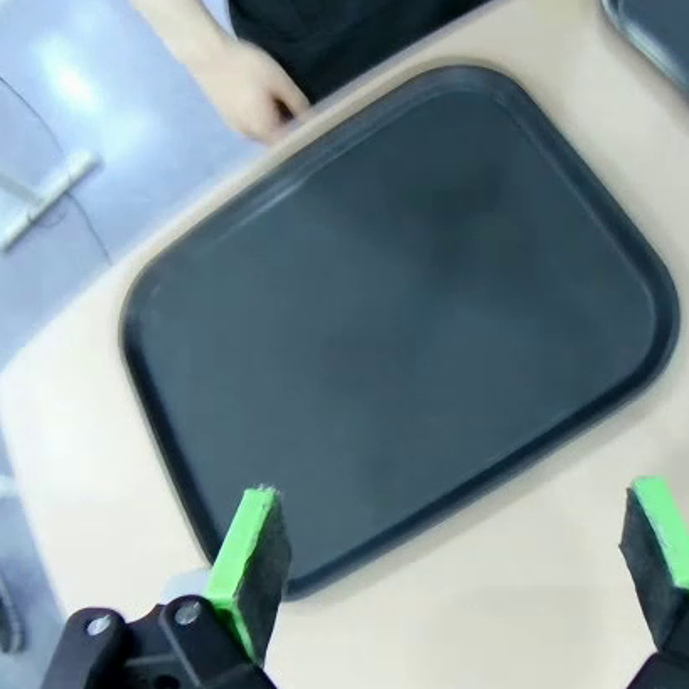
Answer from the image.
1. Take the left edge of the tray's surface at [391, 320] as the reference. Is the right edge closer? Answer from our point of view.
Yep.
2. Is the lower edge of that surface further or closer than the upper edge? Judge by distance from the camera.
Closer.
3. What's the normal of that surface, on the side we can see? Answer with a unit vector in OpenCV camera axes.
x=-0.35, y=-0.19, z=-0.92
